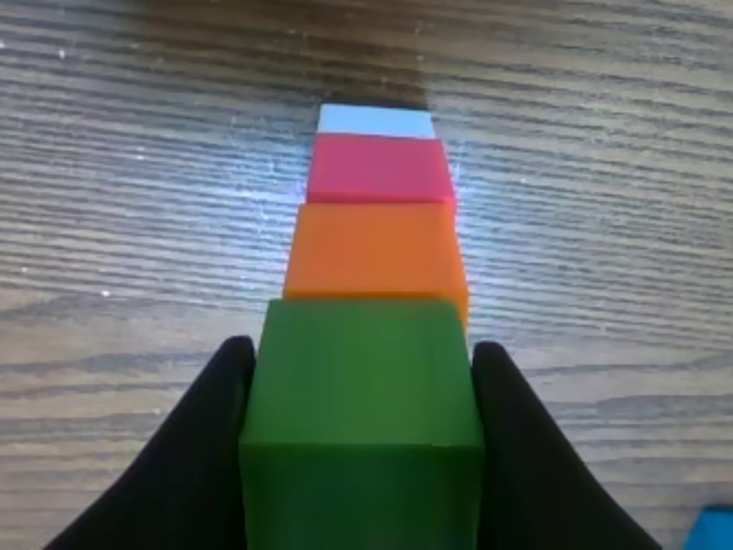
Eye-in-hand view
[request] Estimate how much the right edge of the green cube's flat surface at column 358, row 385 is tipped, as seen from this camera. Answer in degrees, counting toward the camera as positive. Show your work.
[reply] Normal (right, down, forward): x=0.00, y=-0.77, z=-0.63
Result: 0
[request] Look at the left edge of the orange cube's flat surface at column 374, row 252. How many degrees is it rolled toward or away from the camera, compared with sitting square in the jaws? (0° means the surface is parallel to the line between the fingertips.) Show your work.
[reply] Normal (right, down, forward): x=0.00, y=-0.79, z=-0.61
Line between the fingertips: x=1.00, y=0.02, z=0.01
Result: Away from the camera by 1 degree.
